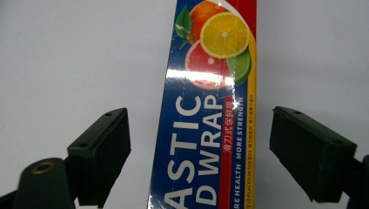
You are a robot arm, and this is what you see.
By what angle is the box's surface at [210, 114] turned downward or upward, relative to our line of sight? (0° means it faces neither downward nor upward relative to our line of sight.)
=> upward by 13 degrees
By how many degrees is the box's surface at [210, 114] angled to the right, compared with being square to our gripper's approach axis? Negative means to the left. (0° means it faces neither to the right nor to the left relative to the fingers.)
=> -12
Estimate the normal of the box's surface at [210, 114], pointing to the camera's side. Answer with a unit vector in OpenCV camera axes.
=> (-0.16, -0.27, -0.95)
